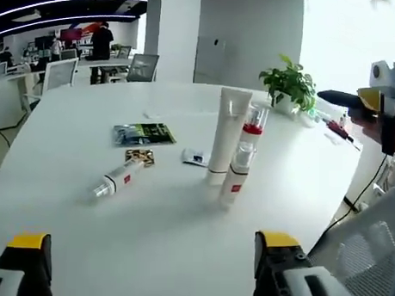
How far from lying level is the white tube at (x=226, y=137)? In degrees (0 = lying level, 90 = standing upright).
88°
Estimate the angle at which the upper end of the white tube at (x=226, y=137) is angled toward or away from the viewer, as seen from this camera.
Toward the viewer by 24°
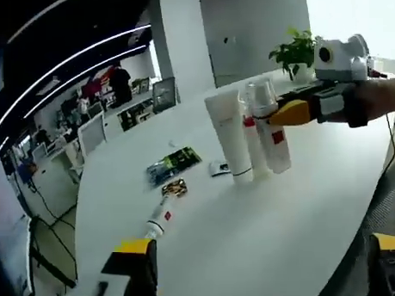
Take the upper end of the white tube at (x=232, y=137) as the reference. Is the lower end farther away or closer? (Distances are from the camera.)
Farther away
